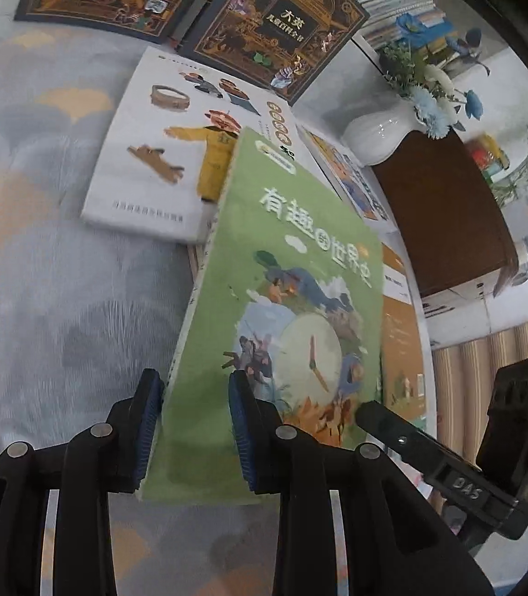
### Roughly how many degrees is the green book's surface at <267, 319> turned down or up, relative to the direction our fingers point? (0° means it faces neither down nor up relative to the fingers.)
27 degrees up

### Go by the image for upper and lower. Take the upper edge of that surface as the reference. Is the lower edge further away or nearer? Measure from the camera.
Nearer

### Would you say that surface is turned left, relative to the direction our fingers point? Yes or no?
No

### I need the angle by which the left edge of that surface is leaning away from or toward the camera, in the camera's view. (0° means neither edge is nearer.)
41 degrees toward

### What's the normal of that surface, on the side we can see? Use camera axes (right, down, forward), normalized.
x=0.64, y=-0.20, z=-0.74

